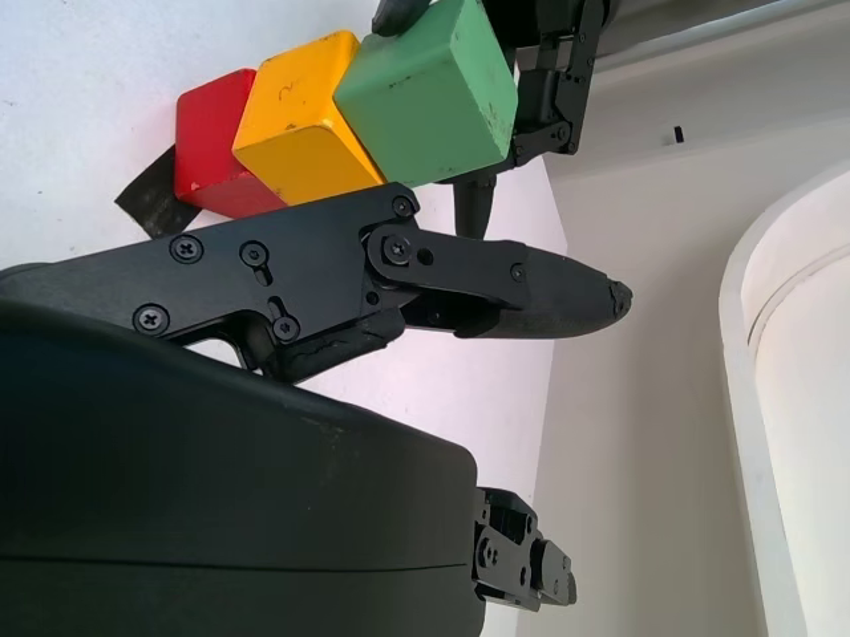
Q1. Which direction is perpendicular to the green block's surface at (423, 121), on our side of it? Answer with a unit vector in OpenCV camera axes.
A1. x=-0.11, y=0.85, z=-0.51

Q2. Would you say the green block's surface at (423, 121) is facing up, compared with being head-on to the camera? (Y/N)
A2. N

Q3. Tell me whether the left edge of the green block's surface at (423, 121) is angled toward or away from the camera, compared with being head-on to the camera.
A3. away

